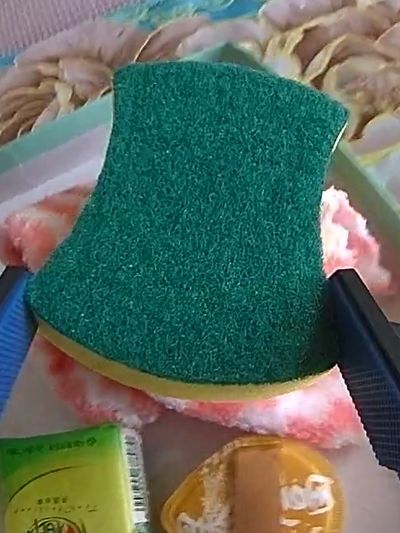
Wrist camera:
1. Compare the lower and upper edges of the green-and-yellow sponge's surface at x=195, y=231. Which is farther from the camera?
upper
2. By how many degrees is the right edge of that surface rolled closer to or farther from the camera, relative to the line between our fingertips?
farther by 1°
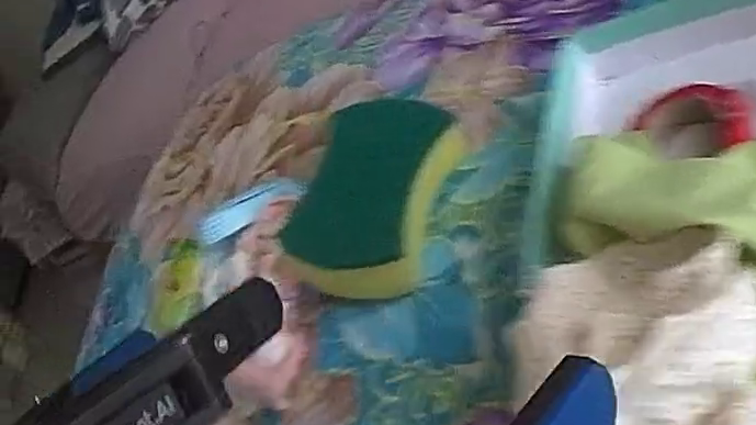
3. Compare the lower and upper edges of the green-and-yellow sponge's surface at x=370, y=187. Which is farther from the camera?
upper
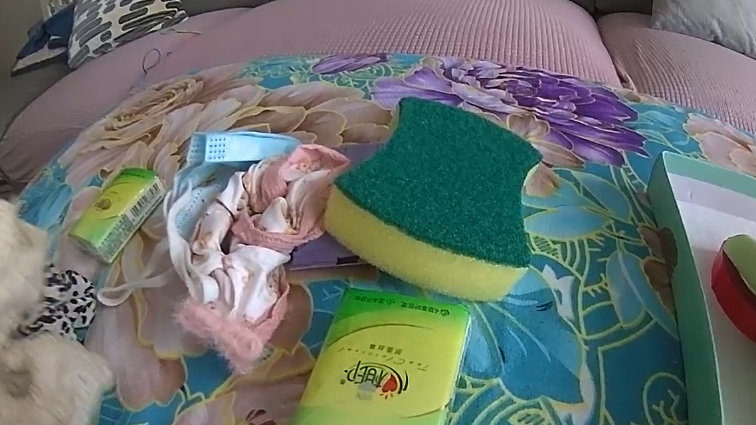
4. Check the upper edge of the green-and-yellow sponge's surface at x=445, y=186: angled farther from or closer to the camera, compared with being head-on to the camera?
farther
